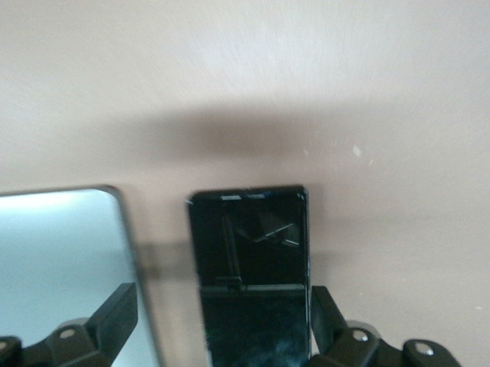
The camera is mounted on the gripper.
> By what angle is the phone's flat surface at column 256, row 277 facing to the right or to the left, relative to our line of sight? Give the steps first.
Normal (right, down, forward): (-0.08, 0.27, -0.96)
Result: left by 3°
